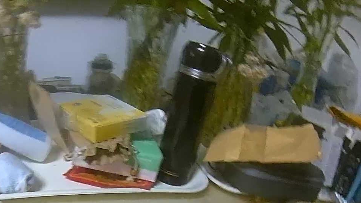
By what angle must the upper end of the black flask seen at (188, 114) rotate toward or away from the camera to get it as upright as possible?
Turn it away from the camera by 1°
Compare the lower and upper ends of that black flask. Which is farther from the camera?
Lower
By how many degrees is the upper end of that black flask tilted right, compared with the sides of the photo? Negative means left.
14
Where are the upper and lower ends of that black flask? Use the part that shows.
(204, 44) and (170, 184)
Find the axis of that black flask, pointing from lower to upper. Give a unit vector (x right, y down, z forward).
x=0.22, y=-0.94, z=-0.24
